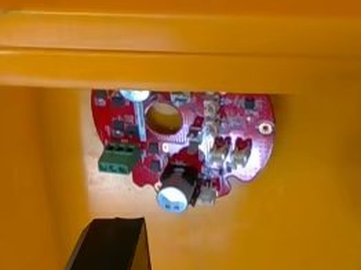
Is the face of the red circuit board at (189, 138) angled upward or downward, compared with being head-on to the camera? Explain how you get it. Normal (right, down, forward): x=-0.29, y=0.56, z=-0.77
Result: Downward.
